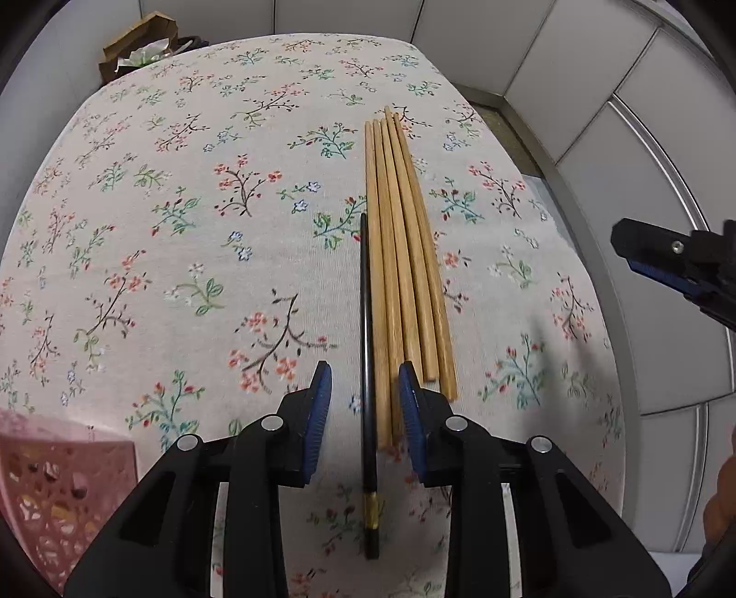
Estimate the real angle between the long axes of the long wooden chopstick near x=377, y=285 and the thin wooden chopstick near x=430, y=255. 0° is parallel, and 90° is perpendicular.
2°
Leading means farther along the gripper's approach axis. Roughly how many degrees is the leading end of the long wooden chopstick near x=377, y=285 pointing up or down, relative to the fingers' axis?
53° up
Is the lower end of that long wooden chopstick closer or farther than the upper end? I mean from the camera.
closer
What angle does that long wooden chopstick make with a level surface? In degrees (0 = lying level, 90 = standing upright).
2°
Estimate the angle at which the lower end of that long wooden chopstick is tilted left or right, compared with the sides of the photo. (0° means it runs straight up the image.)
3° right
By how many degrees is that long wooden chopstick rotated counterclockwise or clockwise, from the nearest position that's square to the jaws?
3° counterclockwise
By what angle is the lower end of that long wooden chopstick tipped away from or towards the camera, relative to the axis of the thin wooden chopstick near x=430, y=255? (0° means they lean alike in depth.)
0°
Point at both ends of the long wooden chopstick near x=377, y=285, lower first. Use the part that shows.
x=385, y=449 and x=367, y=121
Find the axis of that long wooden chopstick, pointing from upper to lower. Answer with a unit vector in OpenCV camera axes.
x=0.03, y=0.93, z=-0.38
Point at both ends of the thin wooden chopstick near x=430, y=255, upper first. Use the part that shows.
x=396, y=113 and x=451, y=401
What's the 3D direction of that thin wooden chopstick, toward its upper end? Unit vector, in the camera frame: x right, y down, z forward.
x=-0.06, y=-0.92, z=0.38
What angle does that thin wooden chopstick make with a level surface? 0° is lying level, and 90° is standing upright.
2°
